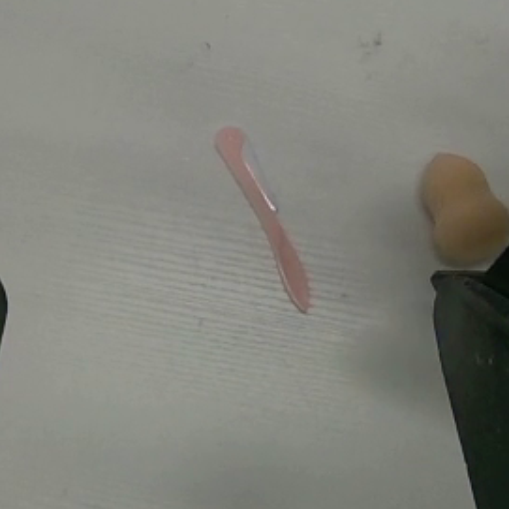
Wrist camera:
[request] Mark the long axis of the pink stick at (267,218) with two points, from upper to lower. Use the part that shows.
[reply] (224,127) and (311,310)
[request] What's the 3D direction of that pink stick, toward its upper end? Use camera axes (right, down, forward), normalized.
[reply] (-0.41, -0.89, 0.17)
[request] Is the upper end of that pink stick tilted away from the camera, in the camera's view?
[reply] Yes.
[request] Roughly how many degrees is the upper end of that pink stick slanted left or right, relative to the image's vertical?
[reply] Left by 25 degrees.
